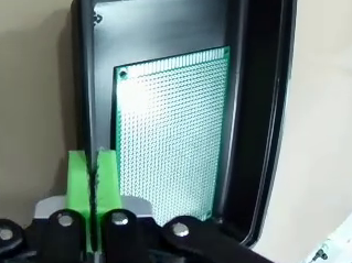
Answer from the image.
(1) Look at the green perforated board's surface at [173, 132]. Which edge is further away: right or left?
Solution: the right edge
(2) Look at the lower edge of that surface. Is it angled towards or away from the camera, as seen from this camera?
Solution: away from the camera
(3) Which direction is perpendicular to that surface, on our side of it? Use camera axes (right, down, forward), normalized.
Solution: x=0.63, y=0.39, z=-0.67
